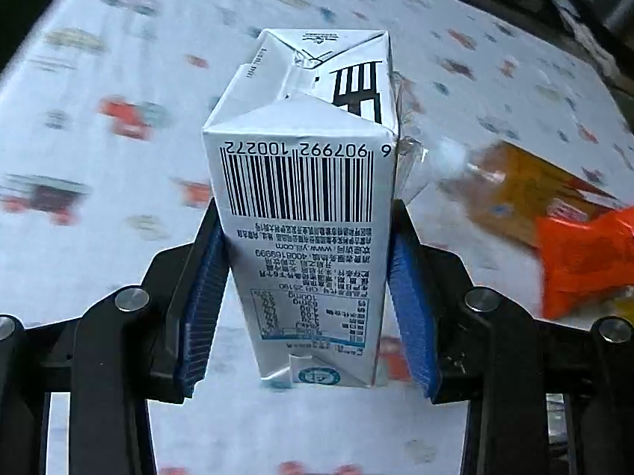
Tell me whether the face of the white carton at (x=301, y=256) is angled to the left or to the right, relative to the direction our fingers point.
left

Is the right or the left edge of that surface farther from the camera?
left

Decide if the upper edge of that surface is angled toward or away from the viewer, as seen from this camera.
toward

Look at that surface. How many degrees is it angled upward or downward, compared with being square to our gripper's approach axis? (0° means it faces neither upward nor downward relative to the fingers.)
down by 12 deg

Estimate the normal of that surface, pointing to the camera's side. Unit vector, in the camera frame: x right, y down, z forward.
x=-0.12, y=0.70, z=-0.70

